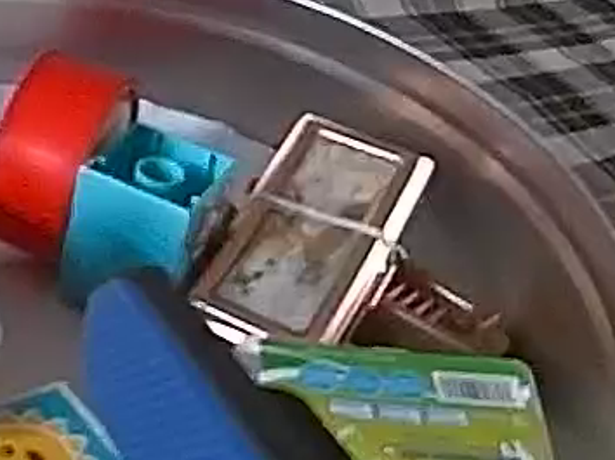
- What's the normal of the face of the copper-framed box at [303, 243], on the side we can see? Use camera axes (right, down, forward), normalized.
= (0.06, -0.63, -0.78)
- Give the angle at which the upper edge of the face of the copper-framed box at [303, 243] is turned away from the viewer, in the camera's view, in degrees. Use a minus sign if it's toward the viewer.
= 38
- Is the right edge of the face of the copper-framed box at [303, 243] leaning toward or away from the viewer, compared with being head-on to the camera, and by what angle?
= Away from the viewer by 5 deg
